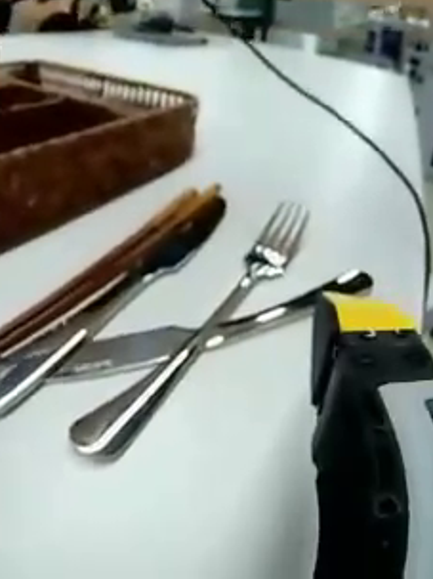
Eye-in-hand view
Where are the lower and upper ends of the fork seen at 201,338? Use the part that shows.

79,452 and 304,206

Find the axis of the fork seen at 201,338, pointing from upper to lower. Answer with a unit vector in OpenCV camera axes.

x=-0.45, y=0.48, z=-0.75

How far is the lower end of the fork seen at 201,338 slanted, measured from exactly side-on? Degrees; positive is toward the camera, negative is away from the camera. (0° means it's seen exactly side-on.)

51

